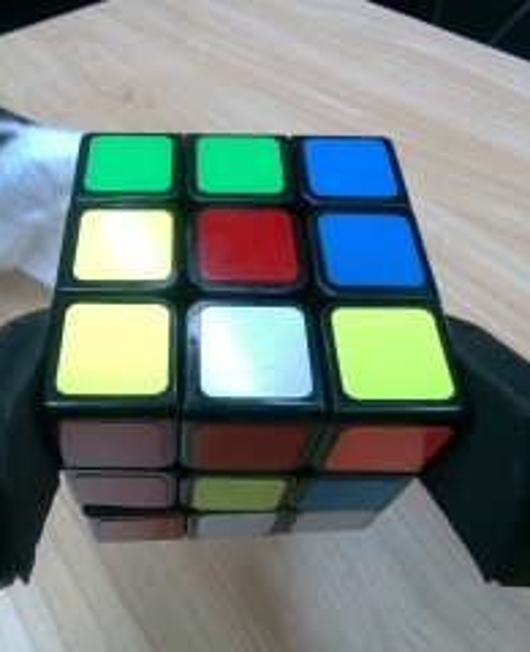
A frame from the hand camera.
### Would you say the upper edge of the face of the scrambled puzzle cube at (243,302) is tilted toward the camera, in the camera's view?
No

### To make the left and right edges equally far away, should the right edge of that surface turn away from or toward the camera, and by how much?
Turn it 7° toward the camera

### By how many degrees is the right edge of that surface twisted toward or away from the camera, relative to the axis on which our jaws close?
0°

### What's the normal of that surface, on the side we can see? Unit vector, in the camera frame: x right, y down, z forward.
x=0.13, y=-0.57, z=-0.81

